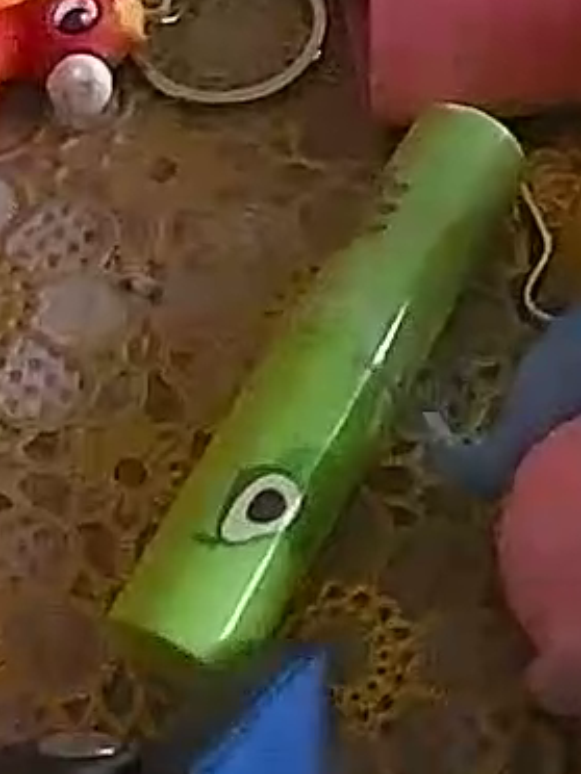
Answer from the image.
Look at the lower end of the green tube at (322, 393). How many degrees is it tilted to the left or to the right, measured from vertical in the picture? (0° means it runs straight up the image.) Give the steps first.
Ends: lower (163, 673); upper (488, 116)
Result: to the left by 30 deg
